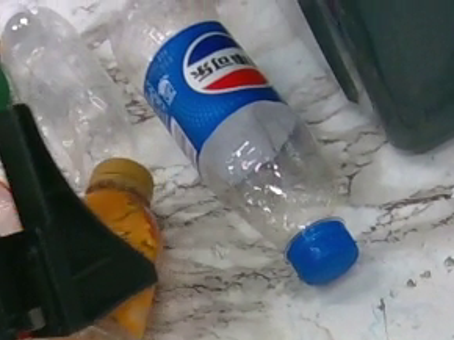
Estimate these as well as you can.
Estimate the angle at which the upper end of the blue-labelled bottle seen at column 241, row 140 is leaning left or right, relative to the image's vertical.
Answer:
39 deg left.
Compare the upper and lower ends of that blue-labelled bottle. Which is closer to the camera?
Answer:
Lower.
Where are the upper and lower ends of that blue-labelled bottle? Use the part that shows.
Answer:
column 130, row 1 and column 346, row 272
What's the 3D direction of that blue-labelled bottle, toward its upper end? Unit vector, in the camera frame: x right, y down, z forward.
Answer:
(-0.54, -0.68, 0.50)
